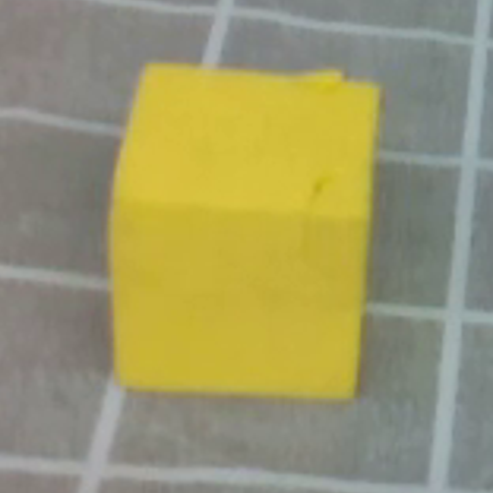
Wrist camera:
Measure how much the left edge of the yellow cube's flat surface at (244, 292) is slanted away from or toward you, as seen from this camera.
Away from me by 7 degrees
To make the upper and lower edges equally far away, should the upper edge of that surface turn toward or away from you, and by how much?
Turn it away from me by 40 degrees
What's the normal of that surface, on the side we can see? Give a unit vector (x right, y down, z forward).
x=-0.10, y=0.62, z=-0.78
